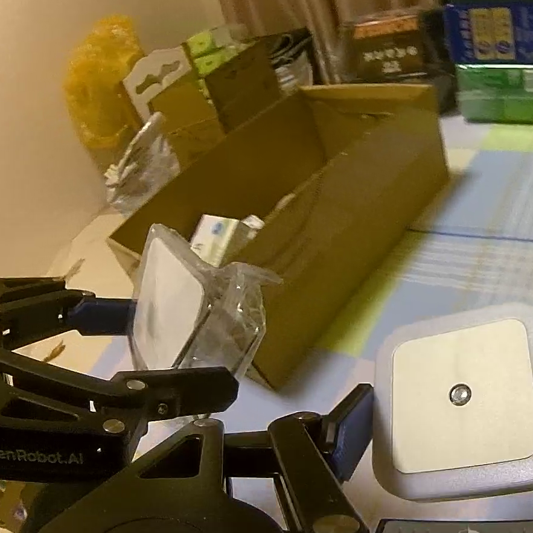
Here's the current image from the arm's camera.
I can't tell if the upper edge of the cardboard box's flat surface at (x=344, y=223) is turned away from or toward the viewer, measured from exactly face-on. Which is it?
toward the viewer
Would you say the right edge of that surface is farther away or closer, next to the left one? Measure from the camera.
farther away
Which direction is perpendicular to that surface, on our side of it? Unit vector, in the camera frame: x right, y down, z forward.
x=0.65, y=0.21, z=-0.73
